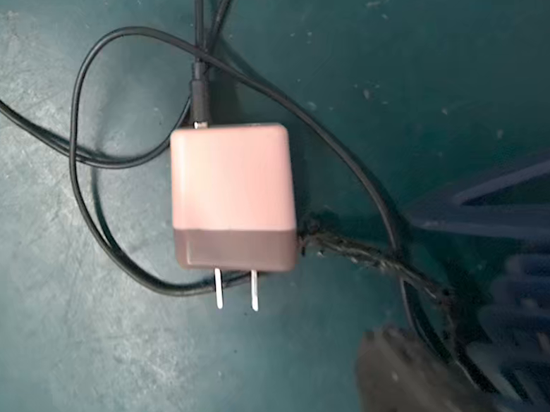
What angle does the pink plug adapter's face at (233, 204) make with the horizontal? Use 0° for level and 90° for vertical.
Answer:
3°
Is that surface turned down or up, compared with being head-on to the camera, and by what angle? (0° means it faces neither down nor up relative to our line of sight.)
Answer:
11° down
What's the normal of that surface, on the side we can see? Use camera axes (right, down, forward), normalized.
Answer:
(0.12, 0.19, -0.97)
